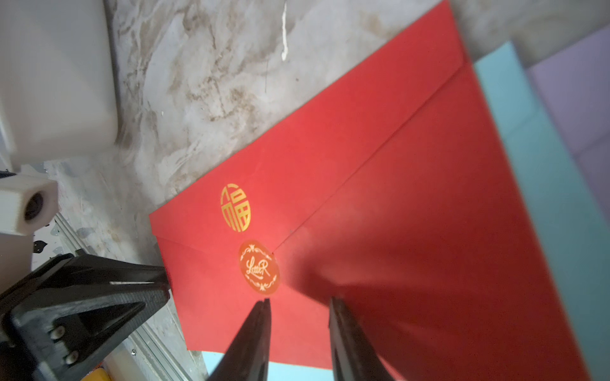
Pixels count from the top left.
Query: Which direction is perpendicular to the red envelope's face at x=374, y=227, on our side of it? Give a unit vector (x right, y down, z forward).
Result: [-0.53, 0.19, -0.83]
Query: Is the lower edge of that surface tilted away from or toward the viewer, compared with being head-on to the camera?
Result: Away from the viewer.
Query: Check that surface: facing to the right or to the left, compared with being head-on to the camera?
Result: To the left.
